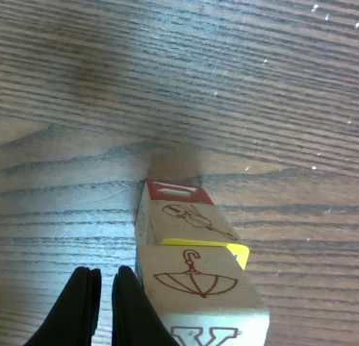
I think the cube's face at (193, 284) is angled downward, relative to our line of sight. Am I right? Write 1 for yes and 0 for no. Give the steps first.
Normal (right, down, forward): (0.11, -0.95, -0.30)
Result: 0
